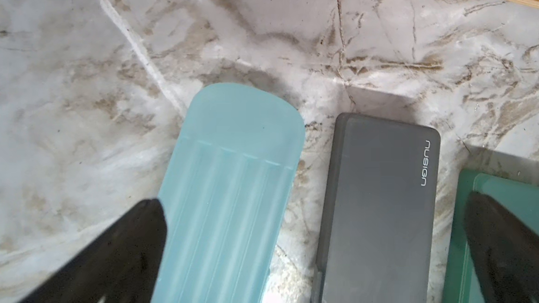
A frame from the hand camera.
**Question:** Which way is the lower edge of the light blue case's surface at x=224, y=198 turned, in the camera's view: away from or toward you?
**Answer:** Away from me

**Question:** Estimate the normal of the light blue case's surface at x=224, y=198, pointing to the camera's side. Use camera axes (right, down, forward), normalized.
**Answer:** x=0.03, y=0.27, z=-0.96

